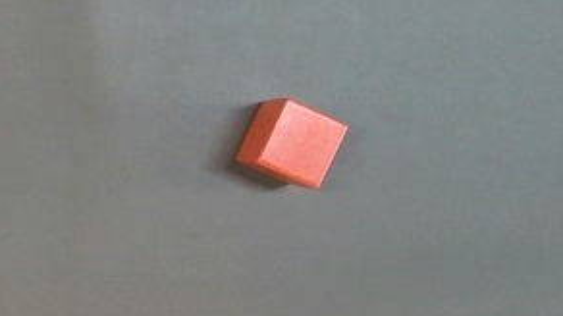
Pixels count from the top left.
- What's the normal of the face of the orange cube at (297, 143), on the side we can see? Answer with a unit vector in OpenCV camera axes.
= [0.34, 0.07, -0.94]
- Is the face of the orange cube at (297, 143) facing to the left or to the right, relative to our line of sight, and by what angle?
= Right by 21 deg.
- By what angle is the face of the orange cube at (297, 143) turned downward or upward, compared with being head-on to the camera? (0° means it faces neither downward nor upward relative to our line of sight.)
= Down by 3 deg.
